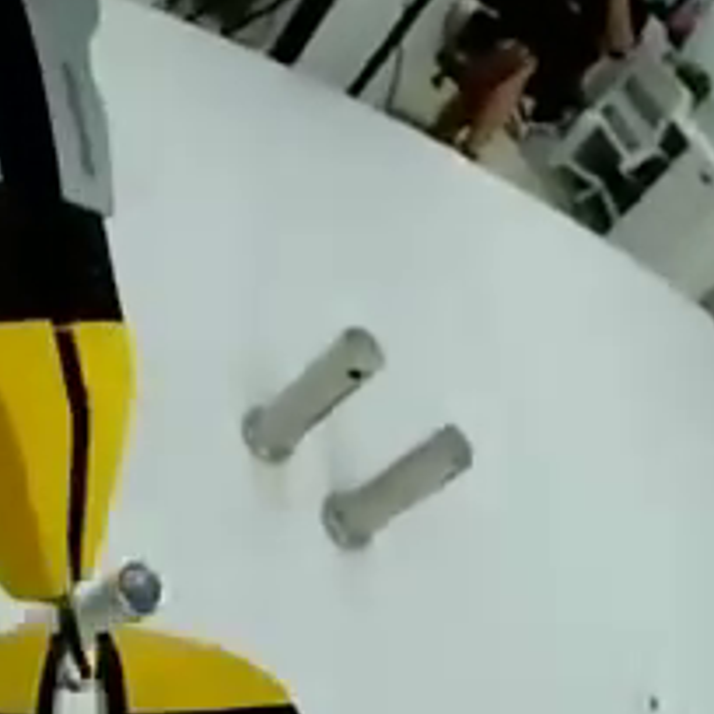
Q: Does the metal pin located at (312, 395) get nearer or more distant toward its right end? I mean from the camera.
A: nearer
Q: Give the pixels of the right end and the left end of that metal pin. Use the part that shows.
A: (372, 338) and (251, 450)
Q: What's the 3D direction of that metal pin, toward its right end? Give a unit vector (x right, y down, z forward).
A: (0.62, -0.57, -0.54)
